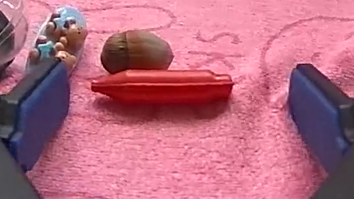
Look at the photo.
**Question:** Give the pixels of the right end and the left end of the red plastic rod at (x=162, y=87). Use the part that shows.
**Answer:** (x=233, y=85) and (x=90, y=88)

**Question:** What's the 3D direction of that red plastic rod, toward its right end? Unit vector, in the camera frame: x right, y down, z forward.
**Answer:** x=1.00, y=-0.02, z=0.03

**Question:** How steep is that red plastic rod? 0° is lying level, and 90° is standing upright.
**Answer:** 2°

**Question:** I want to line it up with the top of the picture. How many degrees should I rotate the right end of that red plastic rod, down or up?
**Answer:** turn it 1° down

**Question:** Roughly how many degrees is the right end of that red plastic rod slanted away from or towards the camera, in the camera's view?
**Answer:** 0°

